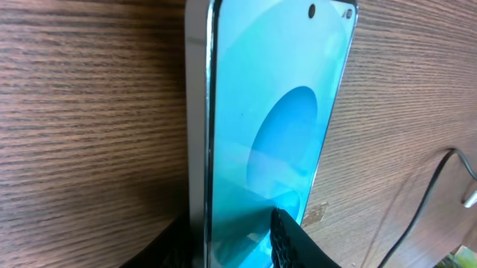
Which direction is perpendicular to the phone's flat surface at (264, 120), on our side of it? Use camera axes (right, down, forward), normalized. (0.61, 0.36, -0.71)
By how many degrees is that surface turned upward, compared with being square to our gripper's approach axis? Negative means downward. -1
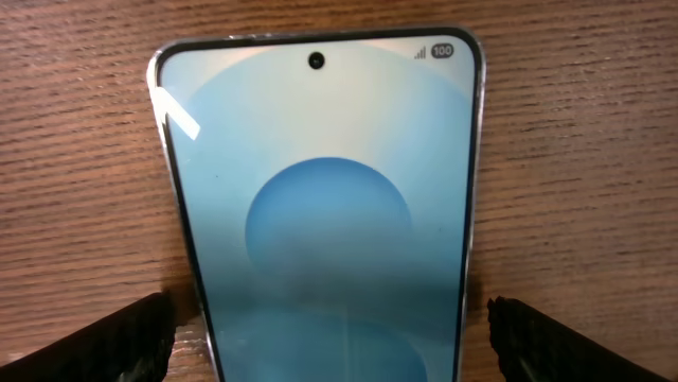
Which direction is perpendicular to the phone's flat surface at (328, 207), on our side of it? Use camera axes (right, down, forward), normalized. (0.04, 0.32, -0.95)
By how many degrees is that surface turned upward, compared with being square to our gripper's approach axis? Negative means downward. 8
